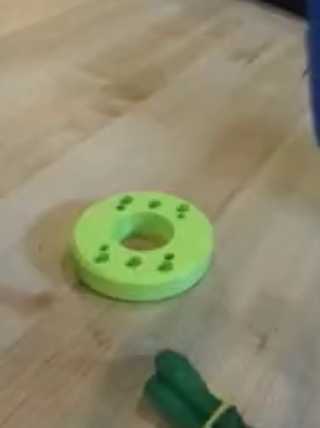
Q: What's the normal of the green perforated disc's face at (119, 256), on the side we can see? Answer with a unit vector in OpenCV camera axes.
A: [0.03, -0.76, -0.65]
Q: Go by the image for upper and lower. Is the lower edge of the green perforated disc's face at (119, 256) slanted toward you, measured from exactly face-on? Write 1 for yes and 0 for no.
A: 1
